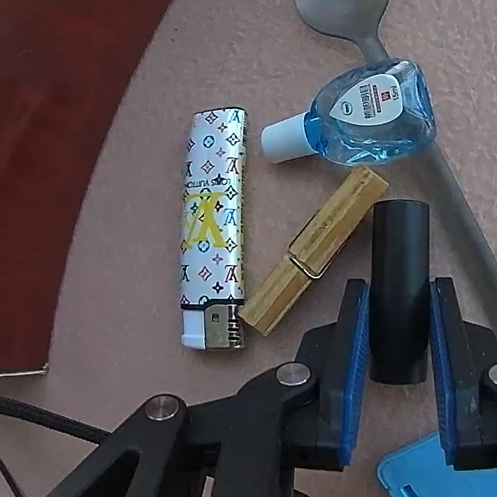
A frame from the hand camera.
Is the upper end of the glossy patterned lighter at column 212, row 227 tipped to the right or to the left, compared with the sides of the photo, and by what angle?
2° right
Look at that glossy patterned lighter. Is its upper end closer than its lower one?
no
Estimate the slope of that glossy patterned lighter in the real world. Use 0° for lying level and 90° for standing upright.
0°
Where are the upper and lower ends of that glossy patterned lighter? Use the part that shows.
column 221, row 105 and column 213, row 349
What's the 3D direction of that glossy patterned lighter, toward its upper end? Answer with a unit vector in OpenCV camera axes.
x=0.02, y=-0.99, z=0.11
